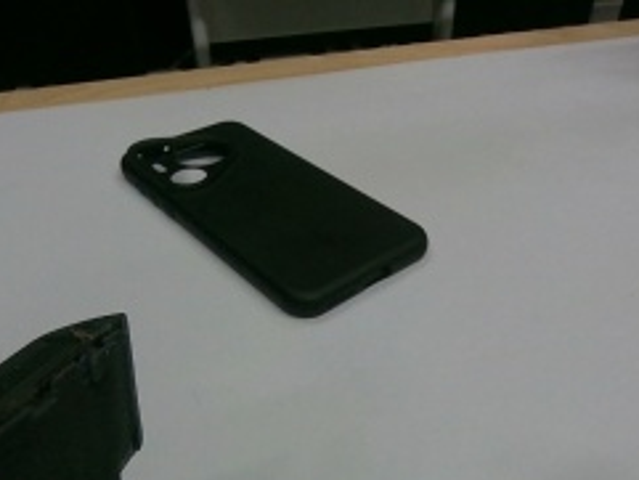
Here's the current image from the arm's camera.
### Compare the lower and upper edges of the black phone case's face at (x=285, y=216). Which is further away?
The upper edge

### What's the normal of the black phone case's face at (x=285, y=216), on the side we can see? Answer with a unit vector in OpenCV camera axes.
[-0.03, -0.81, -0.58]

